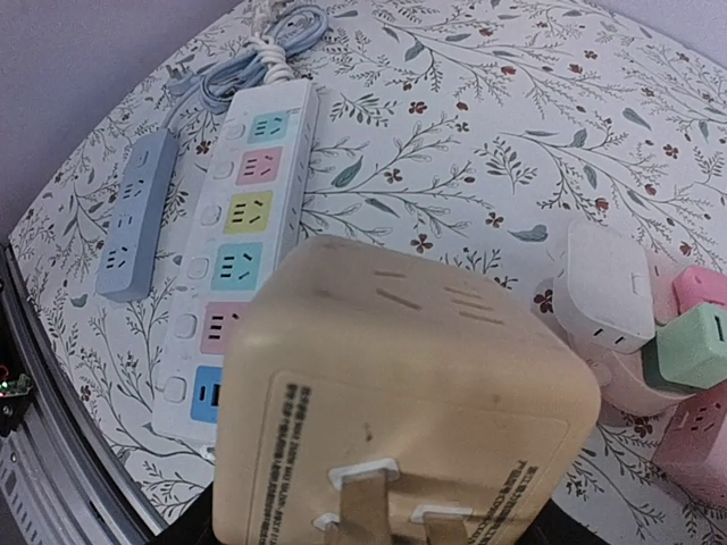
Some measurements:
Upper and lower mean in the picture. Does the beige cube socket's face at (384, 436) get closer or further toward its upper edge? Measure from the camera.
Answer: closer
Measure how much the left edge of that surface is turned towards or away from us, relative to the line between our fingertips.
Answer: towards us by 2 deg
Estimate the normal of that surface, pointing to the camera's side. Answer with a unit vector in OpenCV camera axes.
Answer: [0.04, 0.25, -0.97]
